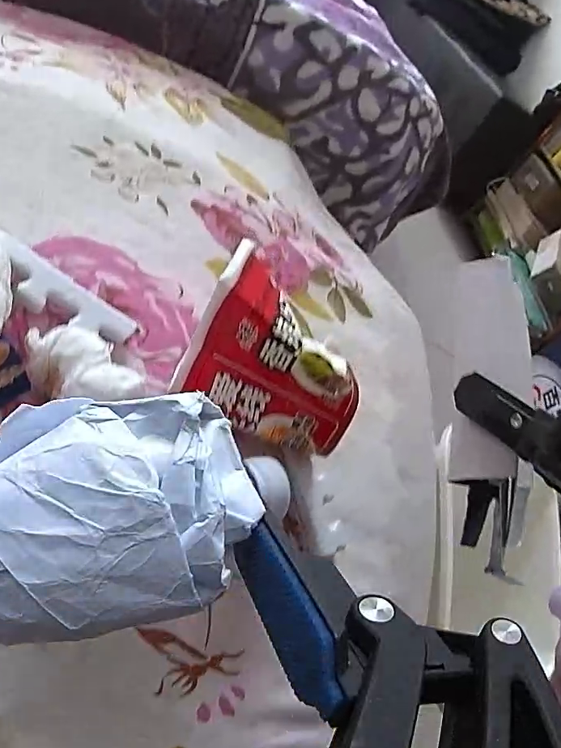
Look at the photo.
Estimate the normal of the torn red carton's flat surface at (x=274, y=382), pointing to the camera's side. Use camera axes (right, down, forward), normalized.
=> (-0.12, 0.40, -0.91)
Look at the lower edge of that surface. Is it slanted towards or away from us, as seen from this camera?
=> away
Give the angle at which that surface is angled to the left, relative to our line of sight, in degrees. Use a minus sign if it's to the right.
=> 8
